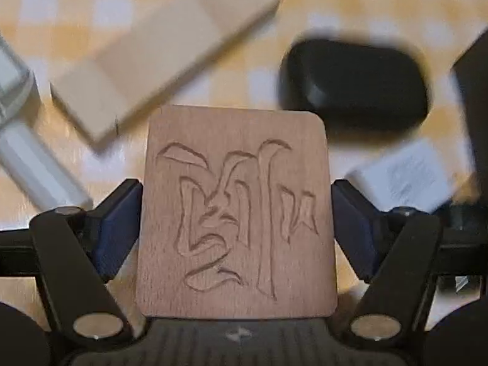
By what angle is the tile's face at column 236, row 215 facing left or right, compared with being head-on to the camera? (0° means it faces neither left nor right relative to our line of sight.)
Right by 5 degrees
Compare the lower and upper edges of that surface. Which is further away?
Upper
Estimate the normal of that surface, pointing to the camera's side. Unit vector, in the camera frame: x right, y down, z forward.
x=0.10, y=-0.33, z=-0.94
